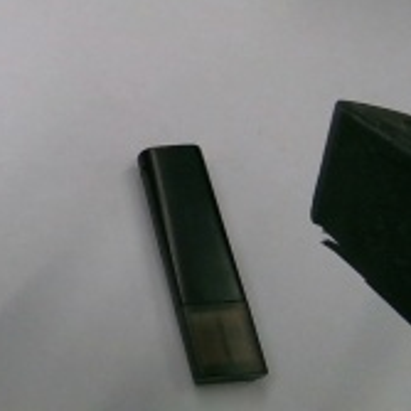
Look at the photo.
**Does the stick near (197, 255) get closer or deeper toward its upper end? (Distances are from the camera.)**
deeper

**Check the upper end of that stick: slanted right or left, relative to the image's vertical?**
left

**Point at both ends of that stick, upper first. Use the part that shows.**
(166, 143) and (233, 382)

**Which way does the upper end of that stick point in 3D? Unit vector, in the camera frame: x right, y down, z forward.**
x=-0.24, y=-0.88, z=0.42

